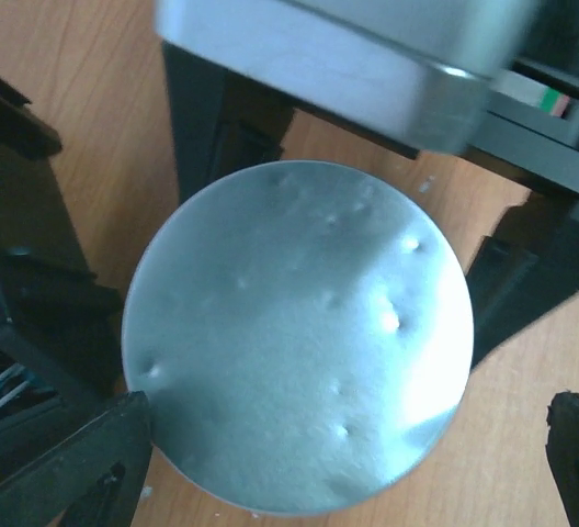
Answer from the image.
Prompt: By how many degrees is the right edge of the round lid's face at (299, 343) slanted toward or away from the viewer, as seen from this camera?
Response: 6° toward

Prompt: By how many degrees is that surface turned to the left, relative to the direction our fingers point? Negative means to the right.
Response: -1

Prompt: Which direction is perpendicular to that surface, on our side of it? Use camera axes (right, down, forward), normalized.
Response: x=-0.13, y=-0.22, z=-0.97

